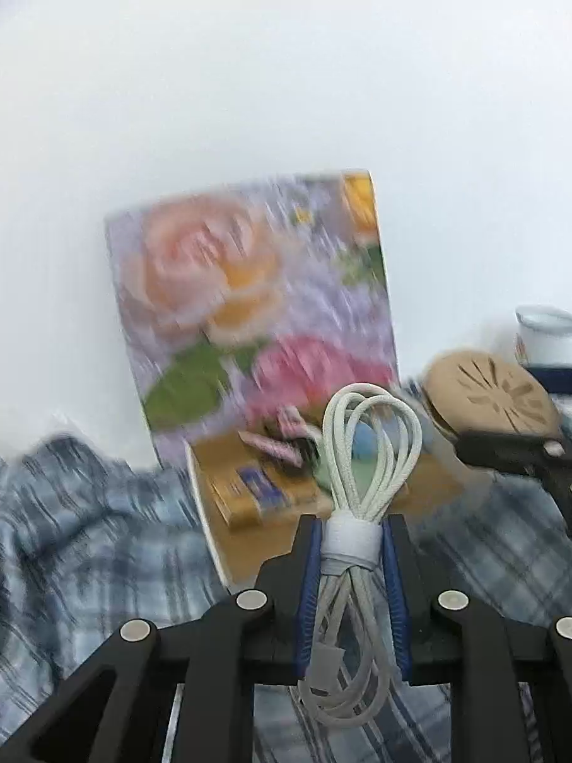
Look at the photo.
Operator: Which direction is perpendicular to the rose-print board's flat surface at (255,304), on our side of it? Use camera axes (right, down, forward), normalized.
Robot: [0.17, 0.18, -0.97]
